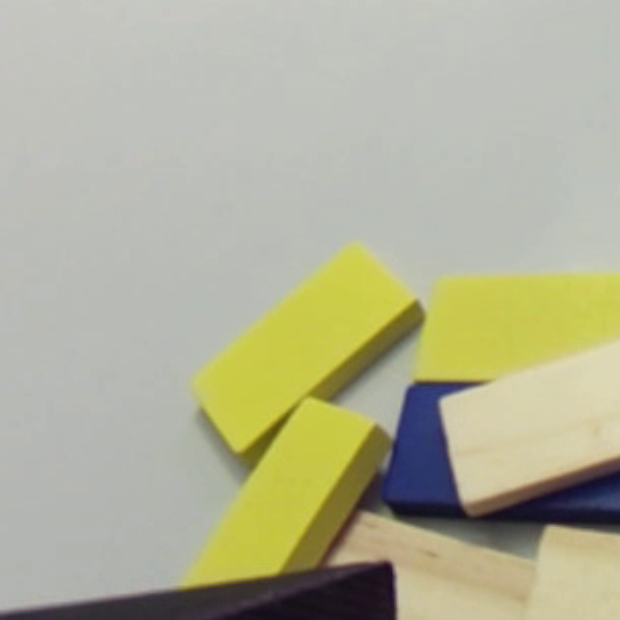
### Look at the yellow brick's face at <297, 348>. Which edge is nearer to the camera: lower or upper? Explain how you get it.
Normal (right, down, forward): x=-0.40, y=-0.56, z=-0.73
Result: Lower

